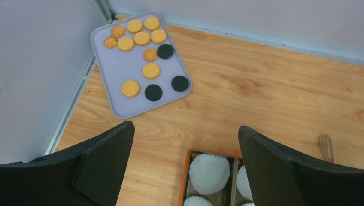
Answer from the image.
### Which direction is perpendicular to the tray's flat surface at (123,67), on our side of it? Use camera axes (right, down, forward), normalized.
(-0.03, -0.33, -0.94)

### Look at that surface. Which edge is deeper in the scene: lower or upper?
upper

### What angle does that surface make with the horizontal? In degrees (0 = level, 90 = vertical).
0°

